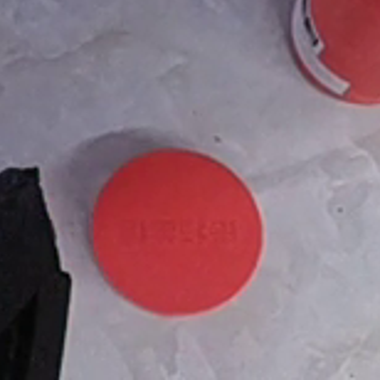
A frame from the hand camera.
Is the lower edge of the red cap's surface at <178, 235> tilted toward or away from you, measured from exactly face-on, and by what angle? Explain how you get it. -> Normal (right, down, forward): (0.12, -0.14, -0.98)
Result: toward by 5°
